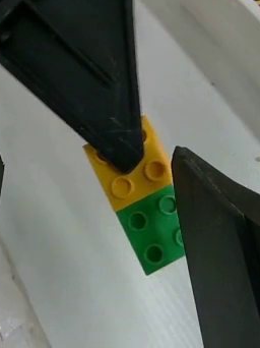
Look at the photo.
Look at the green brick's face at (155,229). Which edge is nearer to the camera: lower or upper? The upper edge.
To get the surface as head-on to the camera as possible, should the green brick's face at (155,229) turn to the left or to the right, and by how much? Turn it to the left by 8°.
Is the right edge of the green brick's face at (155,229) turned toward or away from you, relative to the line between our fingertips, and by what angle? Away from me by 1°.
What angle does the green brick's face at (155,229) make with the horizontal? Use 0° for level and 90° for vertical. 27°.
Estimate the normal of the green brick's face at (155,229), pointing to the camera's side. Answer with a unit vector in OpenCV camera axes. [0.08, 0.26, -0.96]
